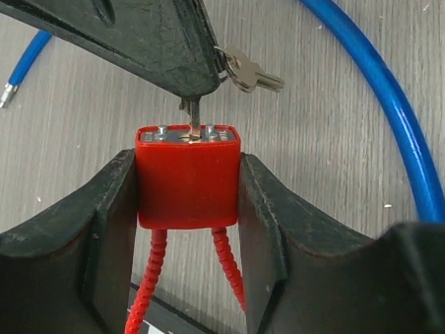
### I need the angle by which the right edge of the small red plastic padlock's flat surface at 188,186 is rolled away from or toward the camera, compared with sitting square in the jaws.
Away by 1 degree

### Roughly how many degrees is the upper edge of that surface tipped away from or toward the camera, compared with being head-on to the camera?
Toward by 23 degrees

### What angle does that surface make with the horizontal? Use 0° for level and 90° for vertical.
48 degrees

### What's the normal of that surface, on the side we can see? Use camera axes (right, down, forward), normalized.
[0.09, 0.35, -0.93]

